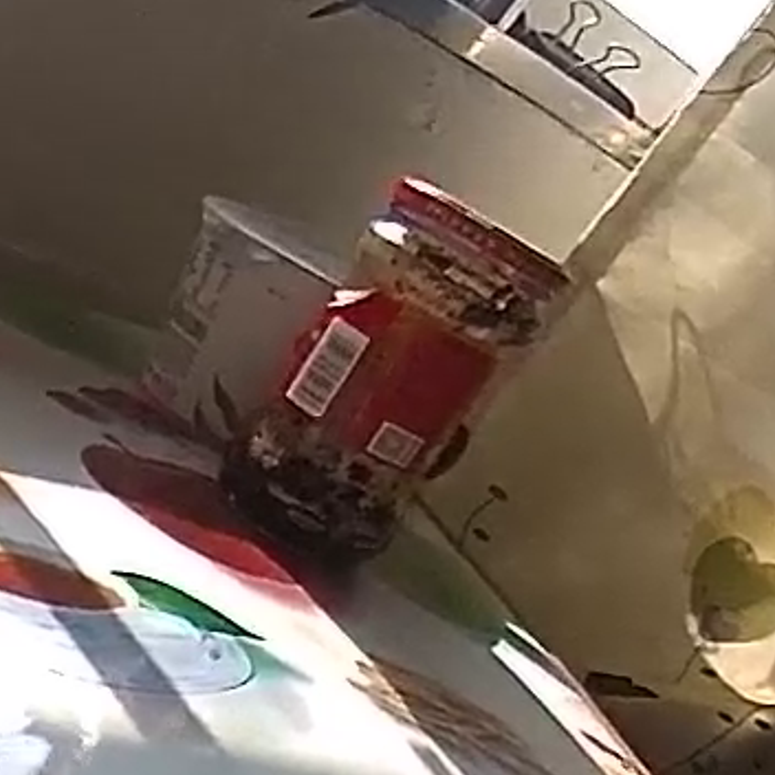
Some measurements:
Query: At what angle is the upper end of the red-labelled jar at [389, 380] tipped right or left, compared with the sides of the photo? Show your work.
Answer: Ends: upper [498, 221]; lower [283, 543]
Result: Right by 34°
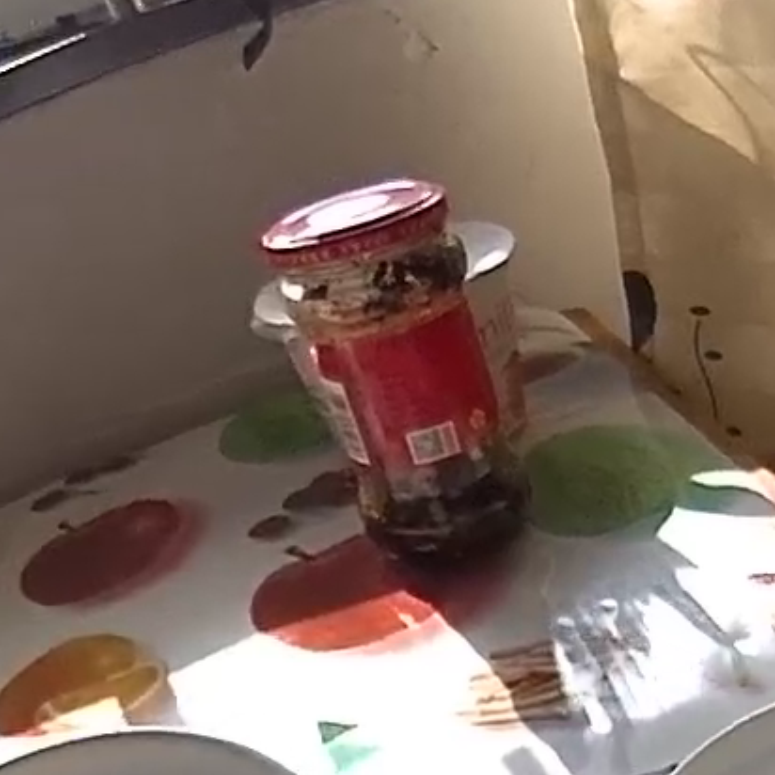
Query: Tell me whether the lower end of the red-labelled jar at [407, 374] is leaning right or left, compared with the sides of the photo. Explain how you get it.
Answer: Ends: lower [467, 558]; upper [342, 192]
Result: Right
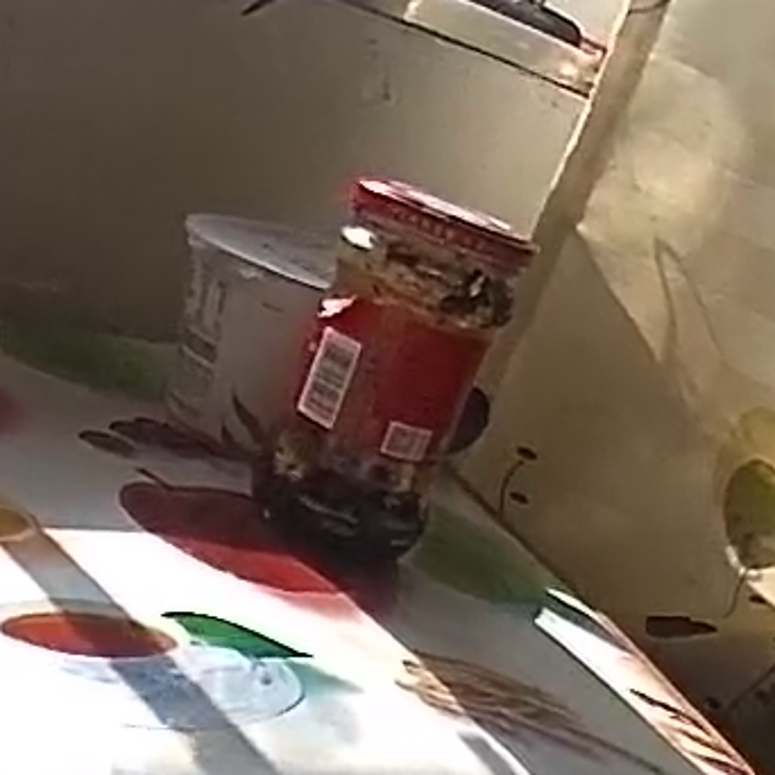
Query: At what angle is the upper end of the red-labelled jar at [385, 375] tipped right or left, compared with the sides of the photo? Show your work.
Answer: Ends: upper [449, 200]; lower [320, 551]
Result: Right by 20°
